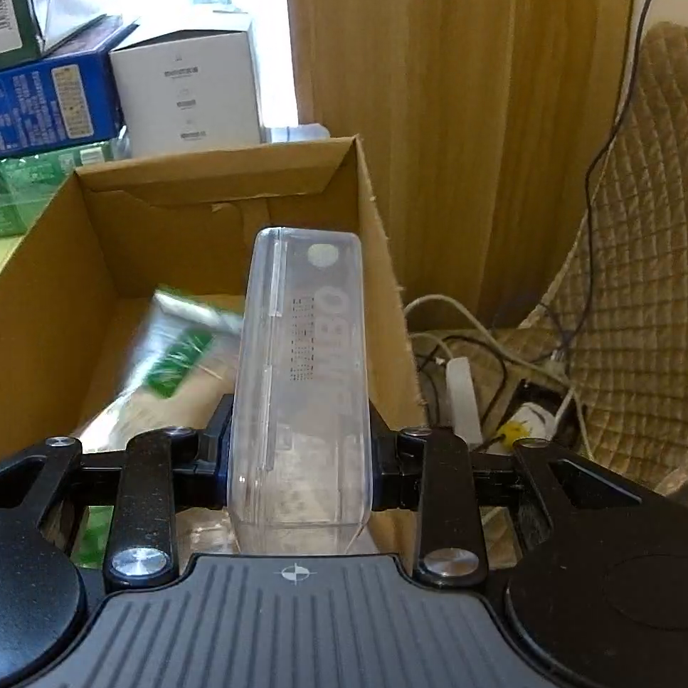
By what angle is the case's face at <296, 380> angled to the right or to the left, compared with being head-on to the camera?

1 deg to the right

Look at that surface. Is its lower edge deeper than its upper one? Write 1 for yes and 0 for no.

0

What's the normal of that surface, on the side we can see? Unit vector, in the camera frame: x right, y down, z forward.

x=0.09, y=-0.59, z=-0.80

